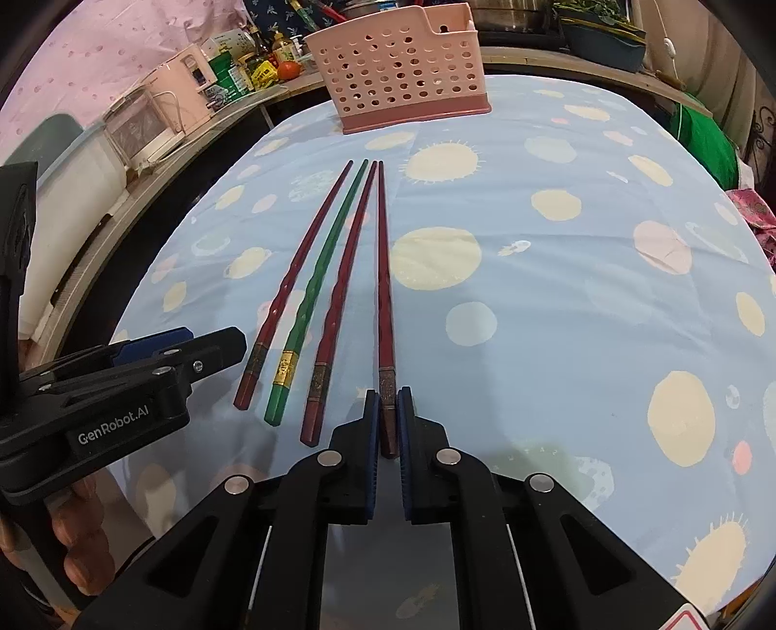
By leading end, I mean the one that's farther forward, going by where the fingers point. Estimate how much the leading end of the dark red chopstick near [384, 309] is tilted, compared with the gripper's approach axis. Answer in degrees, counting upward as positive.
41
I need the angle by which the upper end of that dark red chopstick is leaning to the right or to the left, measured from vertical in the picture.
2 deg left
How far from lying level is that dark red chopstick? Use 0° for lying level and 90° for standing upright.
1 deg
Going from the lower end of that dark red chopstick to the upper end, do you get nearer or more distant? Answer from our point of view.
more distant
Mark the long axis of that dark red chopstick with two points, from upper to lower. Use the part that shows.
[381, 161] and [389, 458]
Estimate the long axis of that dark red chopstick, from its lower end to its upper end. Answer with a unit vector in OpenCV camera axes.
(-0.03, -0.81, 0.59)
